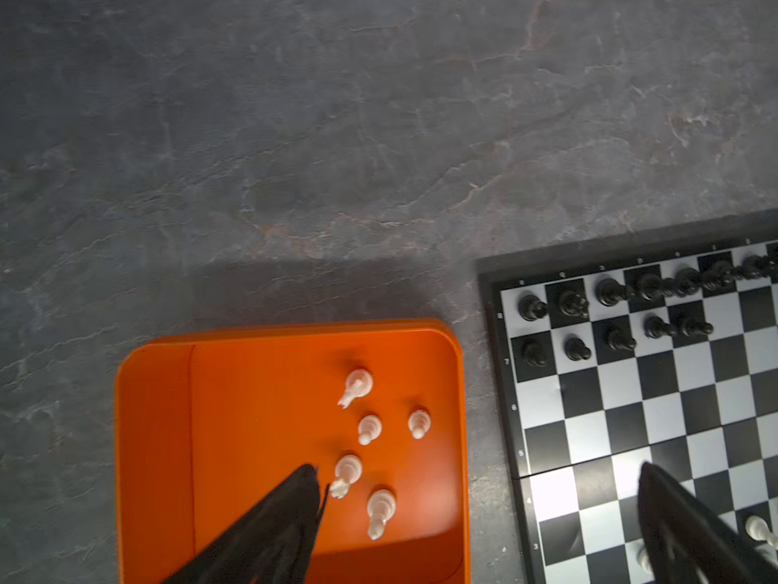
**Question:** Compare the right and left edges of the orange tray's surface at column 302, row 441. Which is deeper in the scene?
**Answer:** the left edge

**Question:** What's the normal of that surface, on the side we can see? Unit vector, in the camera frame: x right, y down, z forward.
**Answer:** x=-0.15, y=-0.01, z=-0.99

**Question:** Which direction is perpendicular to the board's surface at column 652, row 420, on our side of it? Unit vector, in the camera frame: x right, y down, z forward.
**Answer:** x=-0.13, y=0.00, z=-0.99

